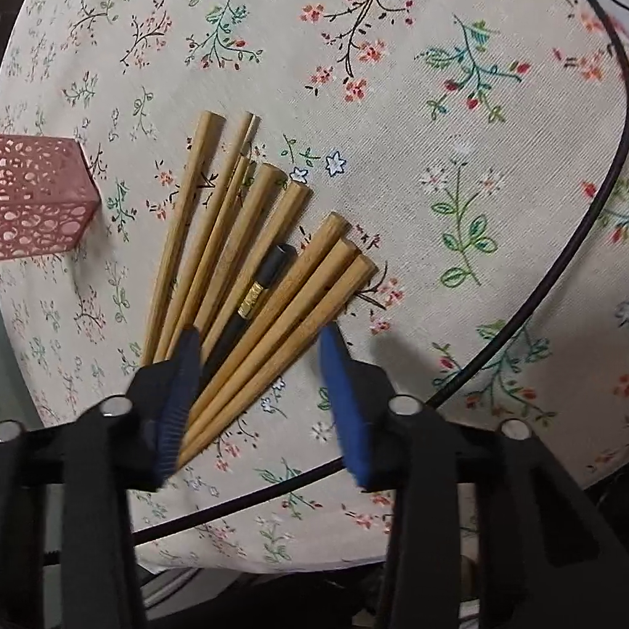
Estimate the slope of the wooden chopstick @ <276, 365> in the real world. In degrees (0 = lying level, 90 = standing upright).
0 degrees
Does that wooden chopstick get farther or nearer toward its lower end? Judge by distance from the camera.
farther
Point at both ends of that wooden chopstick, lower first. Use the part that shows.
<176, 464> and <369, 259>
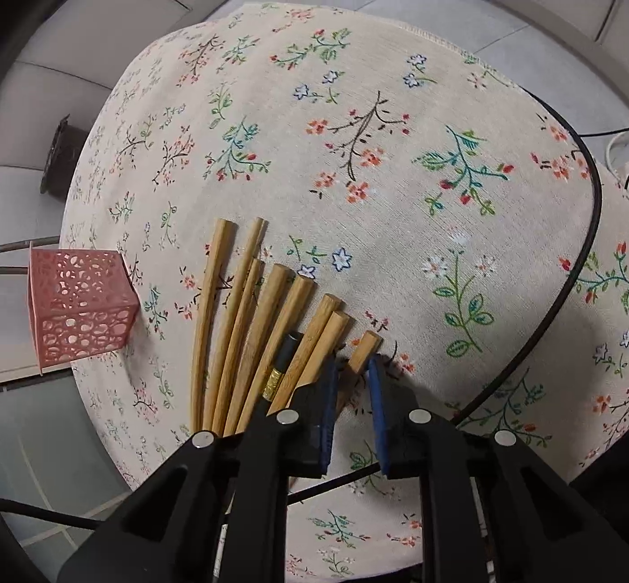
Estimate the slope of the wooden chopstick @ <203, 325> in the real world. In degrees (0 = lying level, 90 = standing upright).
0 degrees
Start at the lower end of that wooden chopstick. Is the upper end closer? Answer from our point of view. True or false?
true
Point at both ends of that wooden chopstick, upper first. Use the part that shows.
<225, 219> and <195, 432>
